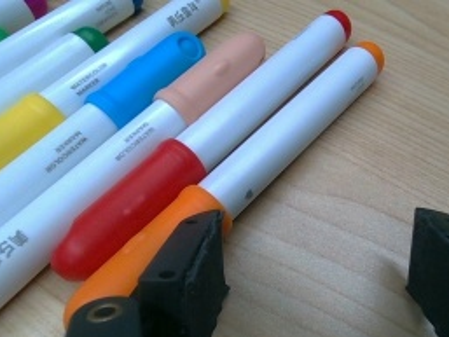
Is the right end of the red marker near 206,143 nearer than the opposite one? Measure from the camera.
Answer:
no
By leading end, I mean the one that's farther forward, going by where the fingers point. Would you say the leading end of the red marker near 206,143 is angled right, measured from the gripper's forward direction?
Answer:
yes
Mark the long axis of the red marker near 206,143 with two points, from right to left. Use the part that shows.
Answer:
349,20 and 57,271
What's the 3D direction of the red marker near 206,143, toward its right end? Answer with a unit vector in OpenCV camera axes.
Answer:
x=0.68, y=-0.63, z=0.37
